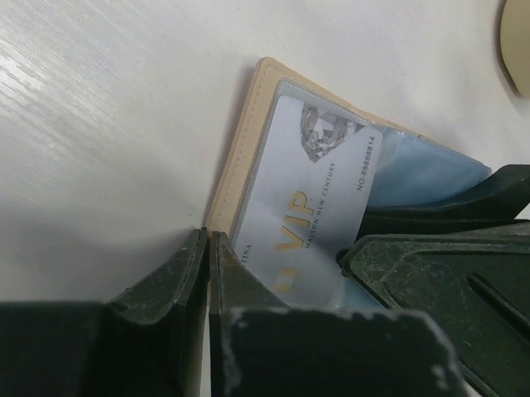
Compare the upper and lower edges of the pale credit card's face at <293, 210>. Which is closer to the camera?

The upper edge.

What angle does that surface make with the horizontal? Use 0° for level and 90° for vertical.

13°.

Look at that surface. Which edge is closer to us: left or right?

The left edge.

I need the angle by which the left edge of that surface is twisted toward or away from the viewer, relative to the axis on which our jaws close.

Toward the viewer by 20°.

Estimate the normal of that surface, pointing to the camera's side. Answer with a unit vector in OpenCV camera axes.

(0.43, 0.15, -0.89)

